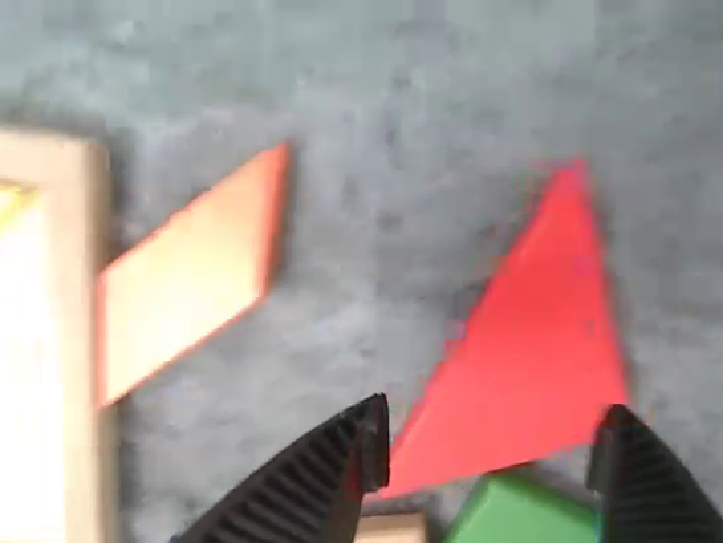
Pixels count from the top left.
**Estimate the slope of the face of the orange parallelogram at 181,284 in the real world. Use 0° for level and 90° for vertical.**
0°

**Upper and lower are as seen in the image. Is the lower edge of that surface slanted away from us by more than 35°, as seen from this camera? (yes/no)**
No

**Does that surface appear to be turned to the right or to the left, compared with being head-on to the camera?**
Left

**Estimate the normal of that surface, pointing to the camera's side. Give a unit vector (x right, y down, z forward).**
[-0.15, 0.24, -0.96]

